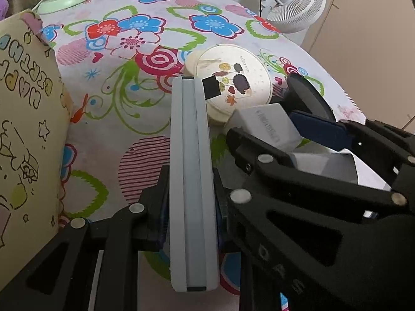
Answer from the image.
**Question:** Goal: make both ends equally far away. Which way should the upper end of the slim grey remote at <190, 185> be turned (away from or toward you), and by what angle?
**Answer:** turn it toward me by 24 degrees

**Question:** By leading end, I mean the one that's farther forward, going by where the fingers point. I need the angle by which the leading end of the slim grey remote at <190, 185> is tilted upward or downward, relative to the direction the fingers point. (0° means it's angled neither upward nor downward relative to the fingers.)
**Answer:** upward by 39 degrees

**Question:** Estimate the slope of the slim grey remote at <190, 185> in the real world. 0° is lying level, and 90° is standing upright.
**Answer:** 0 degrees

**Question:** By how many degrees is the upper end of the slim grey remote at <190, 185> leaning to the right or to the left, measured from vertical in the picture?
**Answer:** to the left by 2 degrees

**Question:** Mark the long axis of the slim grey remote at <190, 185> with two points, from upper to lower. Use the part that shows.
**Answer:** <186, 75> and <194, 291>

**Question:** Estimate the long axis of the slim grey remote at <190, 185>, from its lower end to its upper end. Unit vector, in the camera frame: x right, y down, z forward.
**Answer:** (-0.08, -0.90, 0.43)

